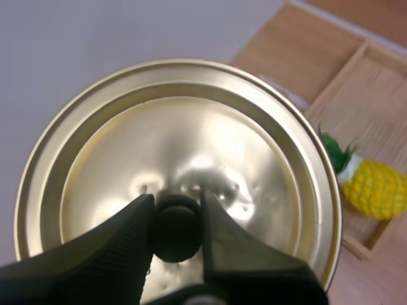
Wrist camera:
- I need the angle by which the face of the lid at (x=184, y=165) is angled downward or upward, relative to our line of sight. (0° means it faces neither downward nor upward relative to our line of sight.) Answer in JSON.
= {"direction": "none", "degrees": 0}
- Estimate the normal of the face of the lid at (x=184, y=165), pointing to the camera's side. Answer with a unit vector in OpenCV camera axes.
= (-0.02, -0.05, -1.00)
